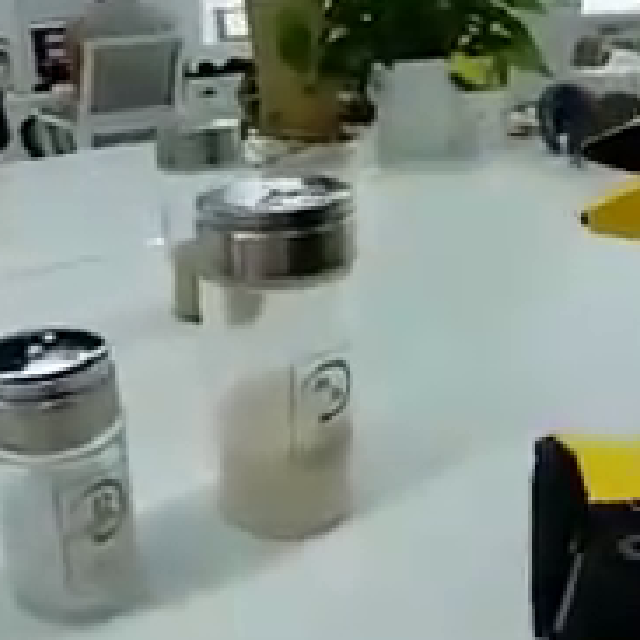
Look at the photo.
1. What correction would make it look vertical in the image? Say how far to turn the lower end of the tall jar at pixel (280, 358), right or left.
Turn it 3 degrees left
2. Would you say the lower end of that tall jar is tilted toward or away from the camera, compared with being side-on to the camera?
Away from the camera
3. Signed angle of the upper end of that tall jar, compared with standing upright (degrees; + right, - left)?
-2
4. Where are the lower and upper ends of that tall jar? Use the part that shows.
(289, 538) and (267, 177)
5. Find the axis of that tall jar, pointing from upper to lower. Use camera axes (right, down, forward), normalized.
x=0.06, y=0.95, z=0.31
